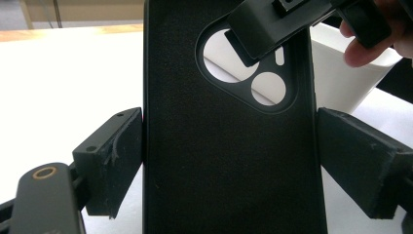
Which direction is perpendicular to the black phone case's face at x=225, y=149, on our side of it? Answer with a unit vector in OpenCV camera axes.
[0.01, -0.26, -0.96]

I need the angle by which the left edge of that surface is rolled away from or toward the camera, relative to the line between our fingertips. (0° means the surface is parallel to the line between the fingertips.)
toward by 1°

